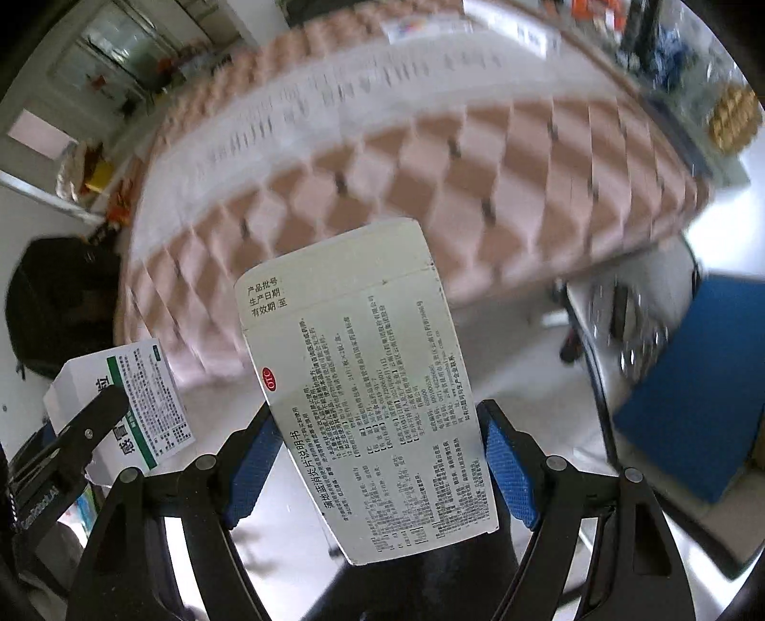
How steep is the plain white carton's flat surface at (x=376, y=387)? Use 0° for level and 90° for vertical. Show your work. Normal (right, down, forward): [0.02, 0.02, -1.00]
Up: [-0.23, -0.19, -0.95]
Result: 19 degrees
